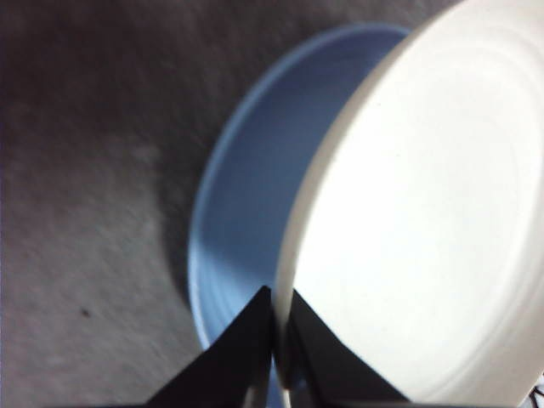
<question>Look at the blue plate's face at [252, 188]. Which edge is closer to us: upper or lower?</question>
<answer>Upper</answer>
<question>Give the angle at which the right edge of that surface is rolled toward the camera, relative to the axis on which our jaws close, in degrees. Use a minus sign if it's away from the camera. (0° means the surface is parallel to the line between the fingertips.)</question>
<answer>-34</answer>
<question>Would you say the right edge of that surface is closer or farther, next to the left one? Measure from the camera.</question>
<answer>Farther</answer>
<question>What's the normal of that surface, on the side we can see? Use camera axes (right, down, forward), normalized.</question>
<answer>(0.54, 0.19, -0.82)</answer>
